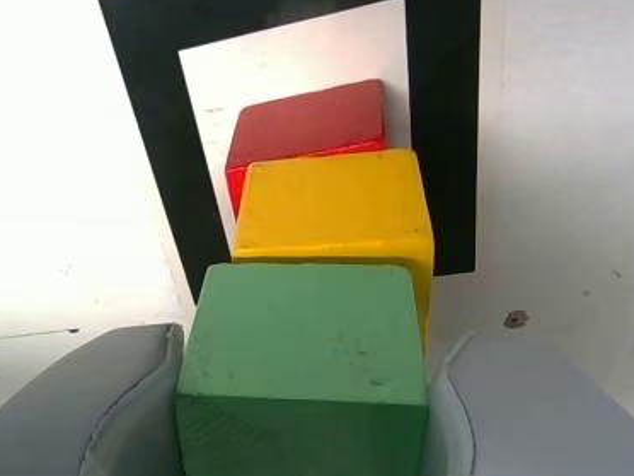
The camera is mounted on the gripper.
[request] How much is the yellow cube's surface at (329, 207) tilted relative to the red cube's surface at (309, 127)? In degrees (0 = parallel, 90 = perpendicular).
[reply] 5 degrees
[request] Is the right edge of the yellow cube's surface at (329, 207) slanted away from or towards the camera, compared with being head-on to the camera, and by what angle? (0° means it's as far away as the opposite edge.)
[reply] towards the camera by 6 degrees
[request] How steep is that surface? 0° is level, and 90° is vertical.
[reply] 88 degrees
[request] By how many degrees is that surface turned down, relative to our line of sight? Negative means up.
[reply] -59
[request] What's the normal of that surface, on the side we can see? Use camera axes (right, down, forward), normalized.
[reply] (-0.06, -0.83, -0.56)
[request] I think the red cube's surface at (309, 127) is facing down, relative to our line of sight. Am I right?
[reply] no
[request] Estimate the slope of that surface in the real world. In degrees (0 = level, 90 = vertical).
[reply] 89 degrees
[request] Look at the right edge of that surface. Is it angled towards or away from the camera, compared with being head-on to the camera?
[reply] towards the camera
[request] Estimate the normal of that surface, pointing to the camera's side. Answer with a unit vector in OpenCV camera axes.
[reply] (-0.14, -0.84, -0.53)
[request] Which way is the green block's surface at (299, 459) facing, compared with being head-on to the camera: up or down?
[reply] down
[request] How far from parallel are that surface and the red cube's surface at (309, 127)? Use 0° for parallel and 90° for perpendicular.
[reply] 81 degrees
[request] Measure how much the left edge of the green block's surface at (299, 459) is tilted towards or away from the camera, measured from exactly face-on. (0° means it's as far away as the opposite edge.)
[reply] away from the camera by 4 degrees
